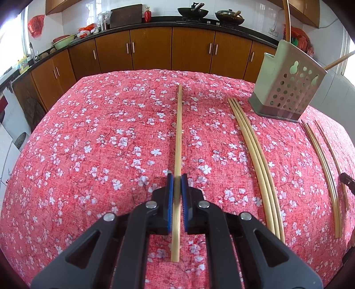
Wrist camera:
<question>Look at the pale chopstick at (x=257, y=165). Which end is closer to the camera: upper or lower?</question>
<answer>lower</answer>
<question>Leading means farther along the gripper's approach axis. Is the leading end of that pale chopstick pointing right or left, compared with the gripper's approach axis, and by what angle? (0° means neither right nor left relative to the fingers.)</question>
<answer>1° right</answer>
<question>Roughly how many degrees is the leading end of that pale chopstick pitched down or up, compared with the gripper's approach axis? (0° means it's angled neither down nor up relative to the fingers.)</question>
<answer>36° up</answer>
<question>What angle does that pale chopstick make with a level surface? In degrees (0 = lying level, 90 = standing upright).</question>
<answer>0°</answer>
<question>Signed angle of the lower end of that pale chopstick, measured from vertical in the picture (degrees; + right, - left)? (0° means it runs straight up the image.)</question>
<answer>17</answer>
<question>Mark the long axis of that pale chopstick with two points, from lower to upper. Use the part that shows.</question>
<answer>(x=271, y=235) and (x=229, y=98)</answer>
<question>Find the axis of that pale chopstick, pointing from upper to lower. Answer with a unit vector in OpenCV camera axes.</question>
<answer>[-0.01, 0.78, -0.63]</answer>
